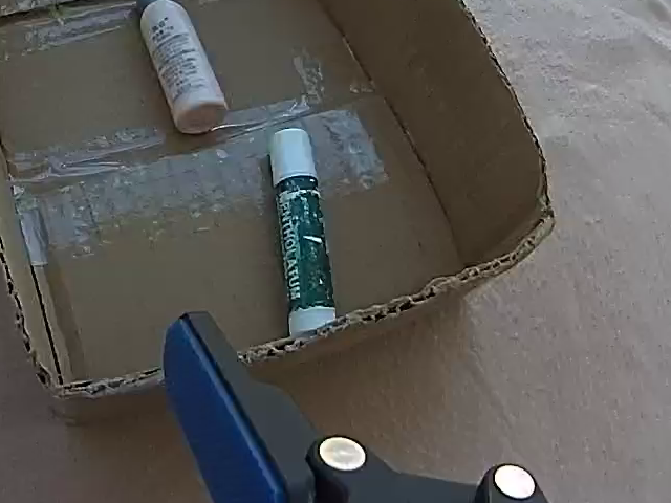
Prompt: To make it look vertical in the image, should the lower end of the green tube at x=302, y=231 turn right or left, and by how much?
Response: turn it 7° left

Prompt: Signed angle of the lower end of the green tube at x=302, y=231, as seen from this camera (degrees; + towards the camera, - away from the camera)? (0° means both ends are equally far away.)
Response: 19

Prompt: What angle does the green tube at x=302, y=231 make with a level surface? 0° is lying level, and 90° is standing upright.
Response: 3°

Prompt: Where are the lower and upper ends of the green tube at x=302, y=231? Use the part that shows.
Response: x=312, y=335 and x=286, y=127

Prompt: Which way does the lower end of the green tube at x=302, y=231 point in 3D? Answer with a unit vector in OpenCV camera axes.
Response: x=0.15, y=0.95, z=-0.29

